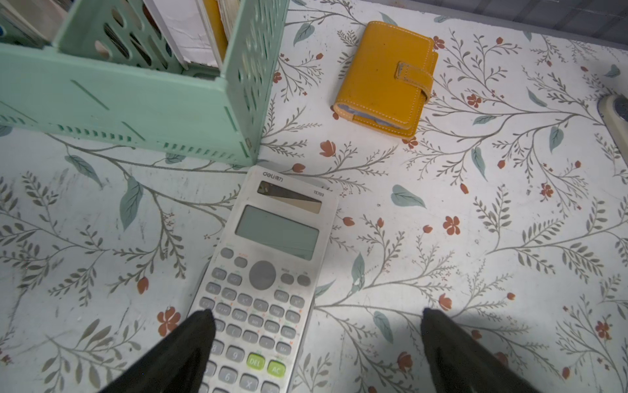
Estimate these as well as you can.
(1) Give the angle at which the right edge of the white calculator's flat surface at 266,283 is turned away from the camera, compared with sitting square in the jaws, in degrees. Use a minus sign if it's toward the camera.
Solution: 5
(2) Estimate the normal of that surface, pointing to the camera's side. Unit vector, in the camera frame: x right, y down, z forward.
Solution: (0.09, -0.29, -0.95)
